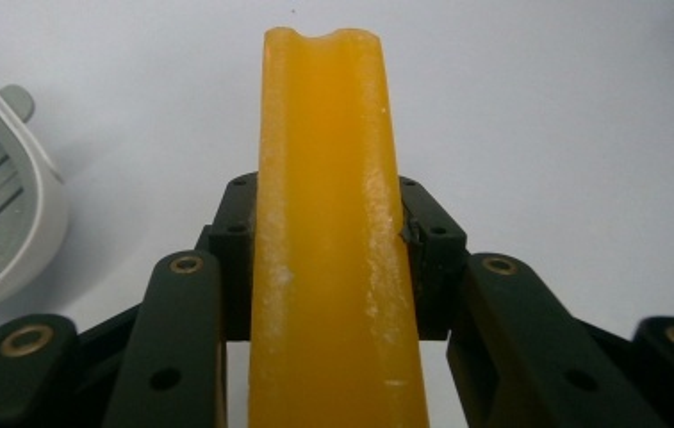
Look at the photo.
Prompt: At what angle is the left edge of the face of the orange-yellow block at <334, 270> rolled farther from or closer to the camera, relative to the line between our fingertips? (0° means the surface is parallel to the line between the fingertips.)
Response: 1° closer

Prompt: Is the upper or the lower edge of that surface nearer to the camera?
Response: lower

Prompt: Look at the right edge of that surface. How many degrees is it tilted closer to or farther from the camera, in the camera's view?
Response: 7° farther

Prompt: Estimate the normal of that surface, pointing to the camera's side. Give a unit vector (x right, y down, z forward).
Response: (0.11, -0.41, -0.90)

